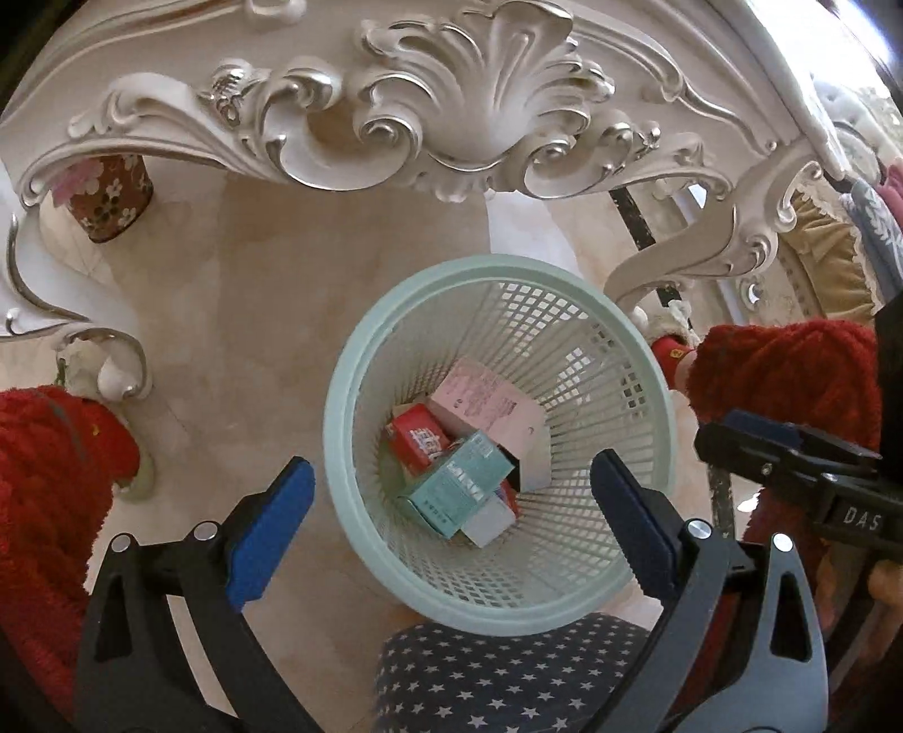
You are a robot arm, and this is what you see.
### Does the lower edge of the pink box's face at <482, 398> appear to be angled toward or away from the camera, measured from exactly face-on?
toward the camera

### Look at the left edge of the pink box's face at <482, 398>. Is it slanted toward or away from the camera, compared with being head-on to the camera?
toward the camera

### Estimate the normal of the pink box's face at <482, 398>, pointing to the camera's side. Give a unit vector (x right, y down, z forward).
x=0.27, y=-0.37, z=-0.89

